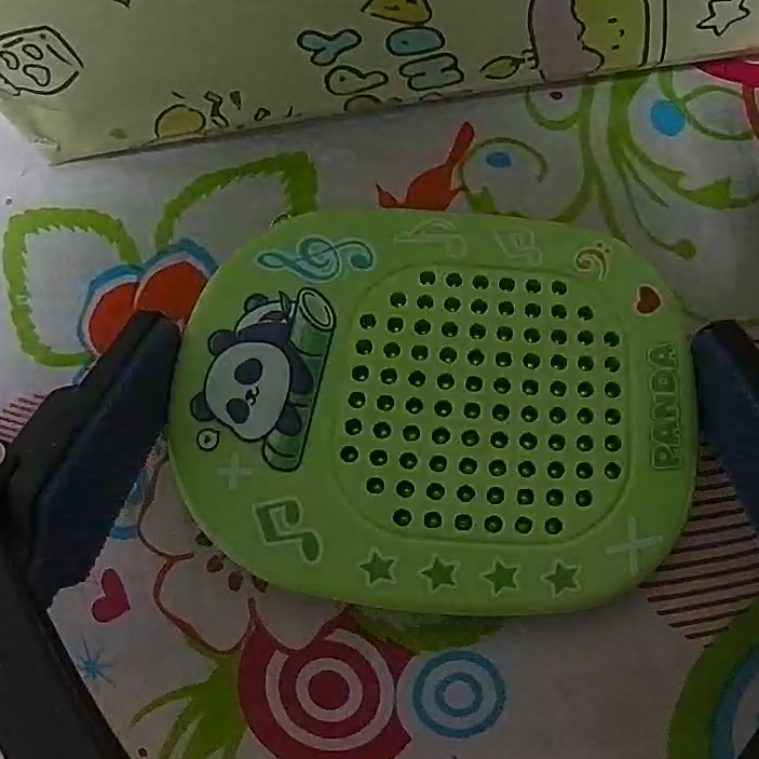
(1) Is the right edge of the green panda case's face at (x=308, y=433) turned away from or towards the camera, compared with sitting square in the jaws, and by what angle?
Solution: 0°
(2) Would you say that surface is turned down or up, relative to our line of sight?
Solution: Up
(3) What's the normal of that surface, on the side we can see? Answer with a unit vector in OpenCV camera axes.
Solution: (-0.06, -0.30, -0.95)
